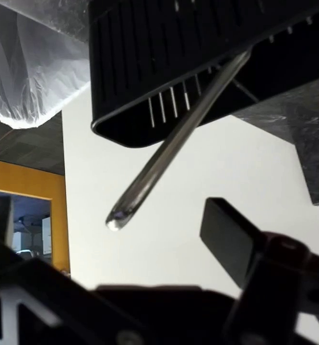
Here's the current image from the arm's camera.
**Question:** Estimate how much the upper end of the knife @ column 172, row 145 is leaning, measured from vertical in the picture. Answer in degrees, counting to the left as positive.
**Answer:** -37

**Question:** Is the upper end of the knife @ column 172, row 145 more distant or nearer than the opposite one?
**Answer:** More distant.

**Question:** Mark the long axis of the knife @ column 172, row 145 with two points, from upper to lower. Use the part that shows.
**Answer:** column 247, row 46 and column 109, row 228

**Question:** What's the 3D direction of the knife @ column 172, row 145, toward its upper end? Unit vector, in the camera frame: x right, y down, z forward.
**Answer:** x=0.55, y=-0.77, z=0.31

